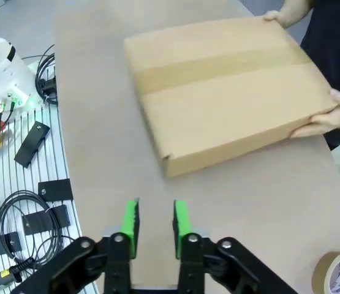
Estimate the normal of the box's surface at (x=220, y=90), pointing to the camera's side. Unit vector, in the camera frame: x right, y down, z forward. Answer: x=-0.01, y=-0.37, z=-0.93
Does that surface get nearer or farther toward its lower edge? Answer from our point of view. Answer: nearer
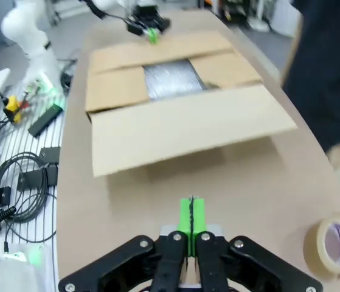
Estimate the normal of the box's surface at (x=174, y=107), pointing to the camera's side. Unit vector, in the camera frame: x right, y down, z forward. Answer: x=-0.05, y=-0.58, z=-0.81
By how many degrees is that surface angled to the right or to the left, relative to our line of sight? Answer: left by 2°
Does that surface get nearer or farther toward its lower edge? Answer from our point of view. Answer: nearer
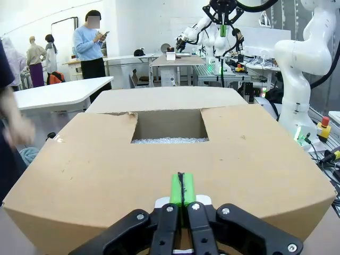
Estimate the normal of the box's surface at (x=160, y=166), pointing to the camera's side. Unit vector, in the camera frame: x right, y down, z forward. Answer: x=-0.04, y=-0.89, z=-0.45
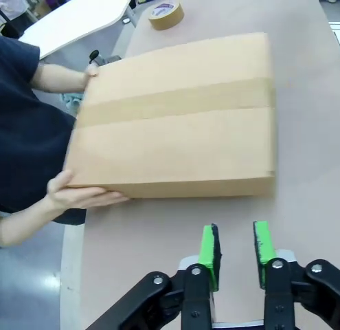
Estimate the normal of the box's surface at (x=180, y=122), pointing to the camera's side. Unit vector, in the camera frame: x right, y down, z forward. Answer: x=-0.42, y=-0.31, z=-0.85
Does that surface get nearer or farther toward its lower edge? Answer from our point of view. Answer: nearer
